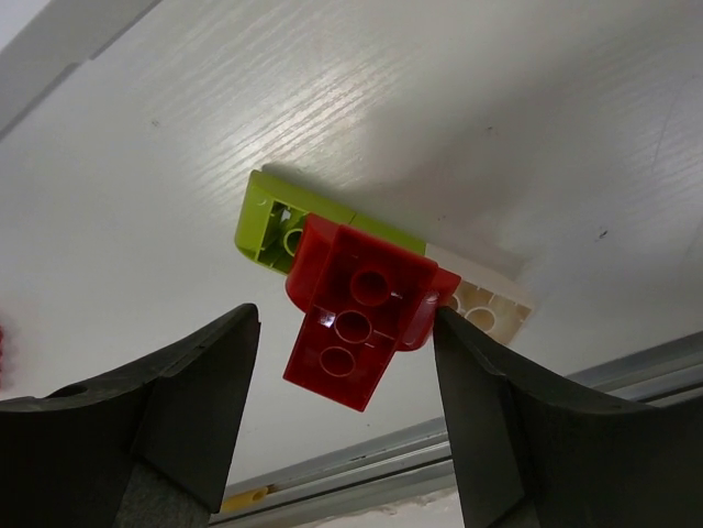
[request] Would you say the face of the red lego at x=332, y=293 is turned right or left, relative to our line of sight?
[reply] left
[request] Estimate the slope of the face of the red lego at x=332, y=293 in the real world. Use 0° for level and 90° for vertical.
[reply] 6°
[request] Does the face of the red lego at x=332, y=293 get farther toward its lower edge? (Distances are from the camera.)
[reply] yep
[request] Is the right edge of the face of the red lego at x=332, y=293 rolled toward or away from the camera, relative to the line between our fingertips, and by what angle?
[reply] toward by 6°
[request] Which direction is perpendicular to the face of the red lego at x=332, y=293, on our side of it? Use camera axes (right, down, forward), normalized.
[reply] x=-0.13, y=0.37, z=-0.92
